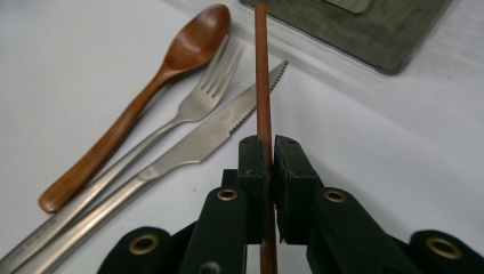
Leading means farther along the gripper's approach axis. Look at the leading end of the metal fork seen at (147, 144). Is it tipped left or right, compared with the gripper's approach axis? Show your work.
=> Ends: right (249, 55); left (0, 272)
Axis, left to right (right, down, forward): x=0.69, y=-0.68, z=0.25
Fingers: x=-0.01, y=-0.31, z=0.95
Result: Right
